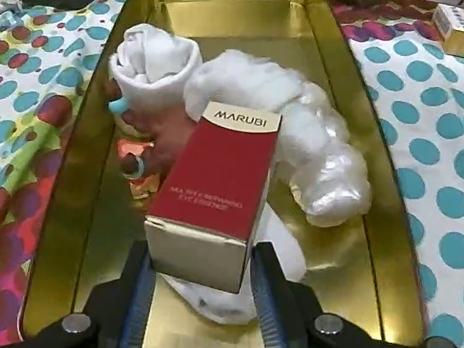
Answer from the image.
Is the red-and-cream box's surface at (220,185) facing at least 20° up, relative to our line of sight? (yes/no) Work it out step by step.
Normal (right, down, forward): [0.12, -0.61, -0.78]
Result: Yes
